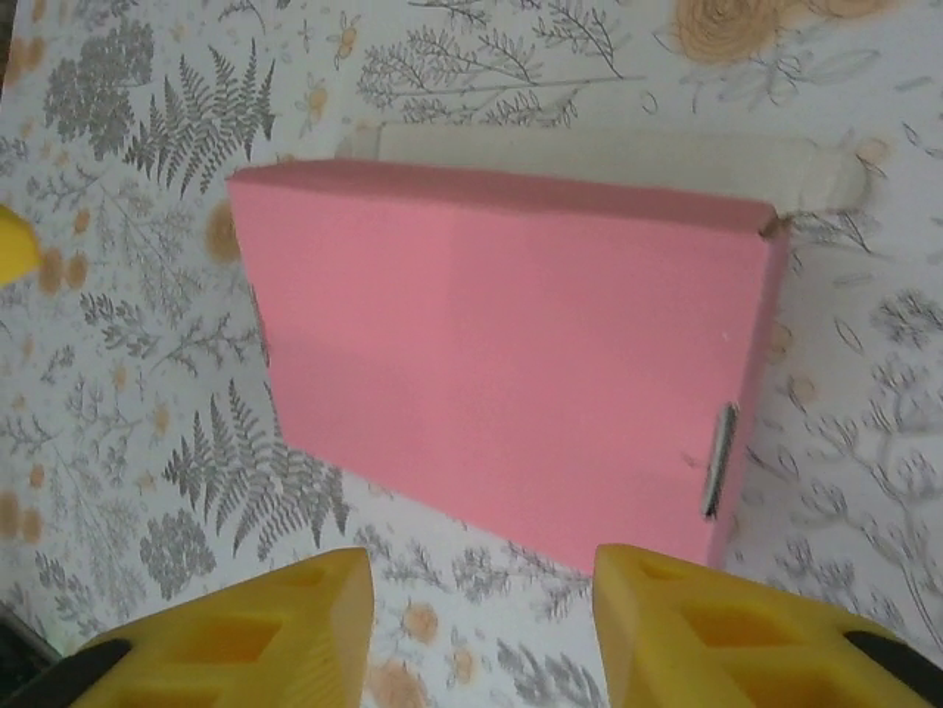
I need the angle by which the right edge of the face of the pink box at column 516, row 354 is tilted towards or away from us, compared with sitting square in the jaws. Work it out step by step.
Normal (right, down, forward): x=-0.54, y=0.39, z=-0.74
Line between the fingertips: x=1.00, y=-0.02, z=-0.01
Result: 33 deg towards.
